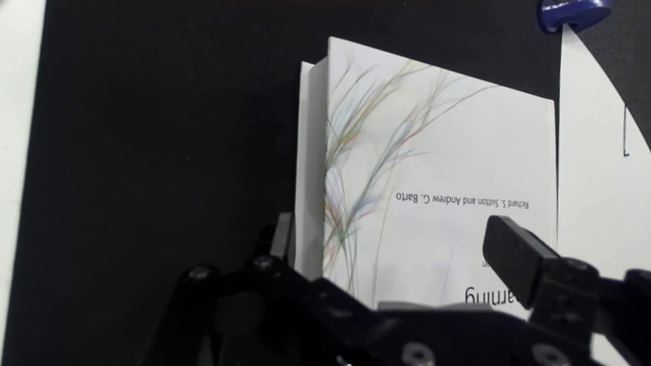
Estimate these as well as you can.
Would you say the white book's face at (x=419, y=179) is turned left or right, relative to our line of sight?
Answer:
right
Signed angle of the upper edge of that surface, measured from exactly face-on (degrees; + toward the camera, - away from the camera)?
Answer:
-5
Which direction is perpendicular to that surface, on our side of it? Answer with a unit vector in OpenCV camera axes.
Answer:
(0.47, -0.05, -0.88)
